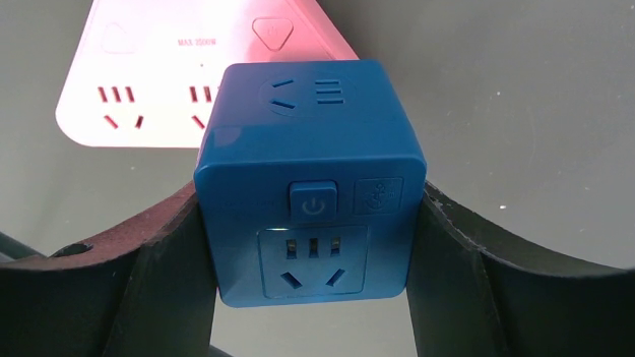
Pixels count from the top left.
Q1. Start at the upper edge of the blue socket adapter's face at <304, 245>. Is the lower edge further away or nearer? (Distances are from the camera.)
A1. Further away.

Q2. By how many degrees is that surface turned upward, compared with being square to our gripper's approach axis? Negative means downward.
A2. 20

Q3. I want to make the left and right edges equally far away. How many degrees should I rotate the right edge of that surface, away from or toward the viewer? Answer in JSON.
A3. {"turn": "toward", "degrees": 3}

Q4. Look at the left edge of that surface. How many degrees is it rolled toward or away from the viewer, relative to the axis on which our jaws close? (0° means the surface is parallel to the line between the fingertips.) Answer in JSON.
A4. {"direction": "toward", "degrees": 4}

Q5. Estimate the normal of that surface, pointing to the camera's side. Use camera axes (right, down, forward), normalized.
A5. x=0.06, y=0.62, z=-0.78

